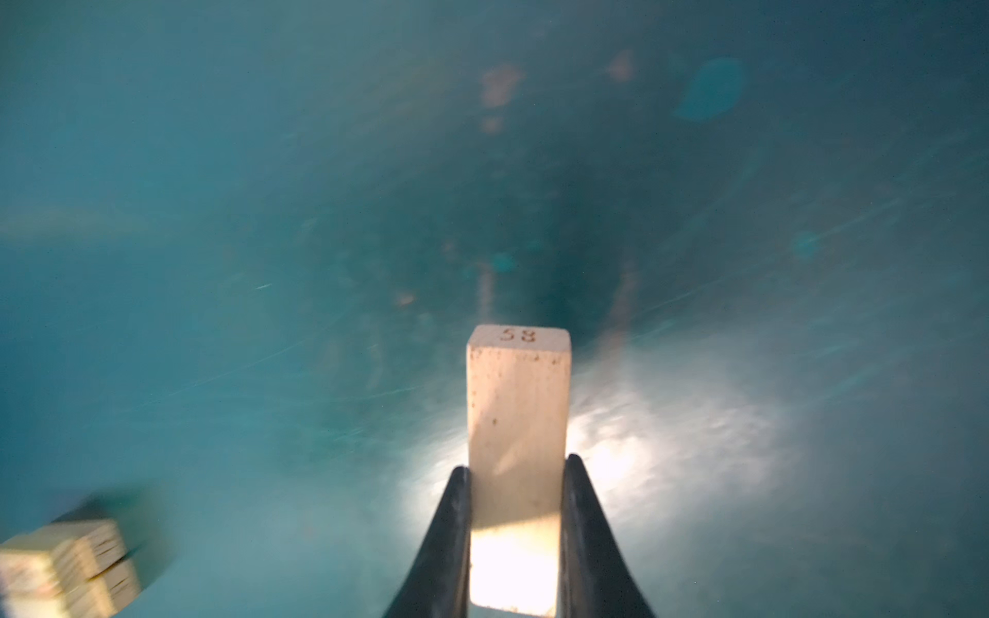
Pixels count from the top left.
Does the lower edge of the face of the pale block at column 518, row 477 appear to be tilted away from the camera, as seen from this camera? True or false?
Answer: True.
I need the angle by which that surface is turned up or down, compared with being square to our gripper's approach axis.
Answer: 19 degrees up.
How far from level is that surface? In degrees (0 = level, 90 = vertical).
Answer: 9 degrees.
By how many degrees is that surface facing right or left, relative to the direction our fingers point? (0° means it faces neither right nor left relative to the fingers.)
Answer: 6 degrees left.
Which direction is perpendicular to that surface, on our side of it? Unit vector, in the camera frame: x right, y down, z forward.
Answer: [-0.10, 0.21, -0.97]
